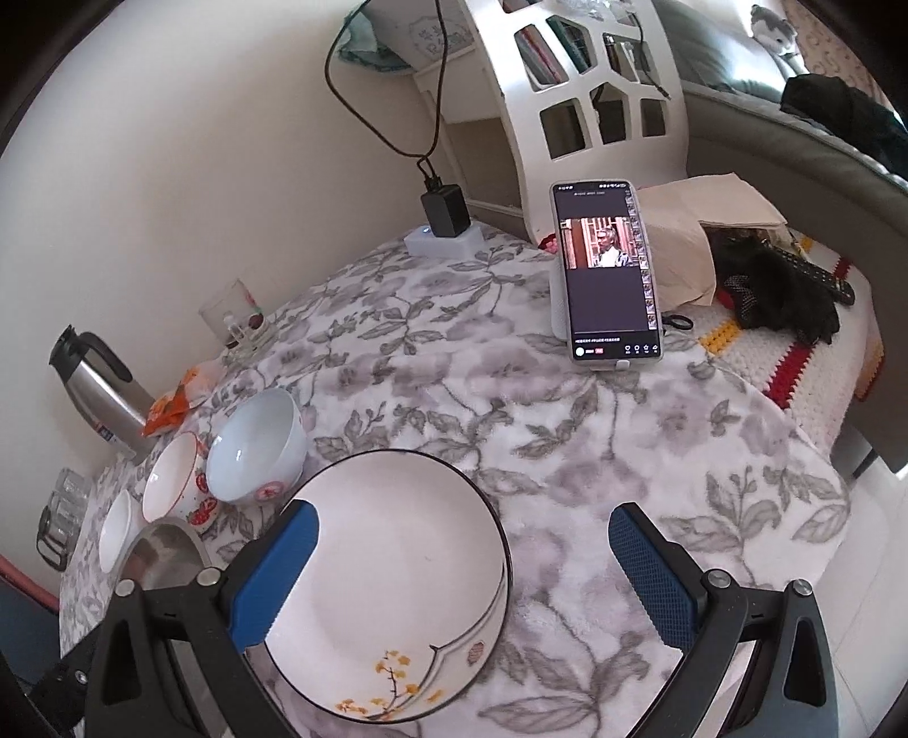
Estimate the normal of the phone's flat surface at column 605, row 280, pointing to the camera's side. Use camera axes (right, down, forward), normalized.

[-0.33, -0.06, -0.94]

